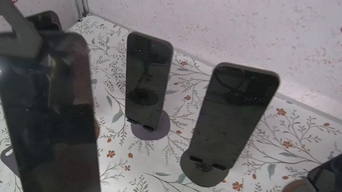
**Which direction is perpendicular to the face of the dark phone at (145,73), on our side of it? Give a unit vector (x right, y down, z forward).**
[-0.39, 0.47, -0.79]

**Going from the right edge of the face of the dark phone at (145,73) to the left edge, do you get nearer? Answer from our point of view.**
No

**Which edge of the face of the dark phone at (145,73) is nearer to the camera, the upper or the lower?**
The upper edge

